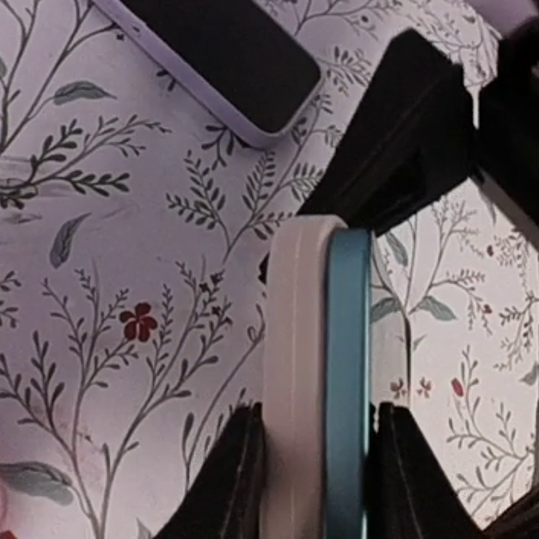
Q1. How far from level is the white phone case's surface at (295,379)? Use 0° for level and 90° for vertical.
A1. 49 degrees

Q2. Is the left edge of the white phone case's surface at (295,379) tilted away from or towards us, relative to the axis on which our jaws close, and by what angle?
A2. Away by 12 degrees

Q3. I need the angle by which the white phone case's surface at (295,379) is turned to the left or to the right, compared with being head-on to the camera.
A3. Left by 15 degrees

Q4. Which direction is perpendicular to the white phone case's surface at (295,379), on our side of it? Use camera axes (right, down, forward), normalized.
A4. [-0.30, -0.24, -0.93]

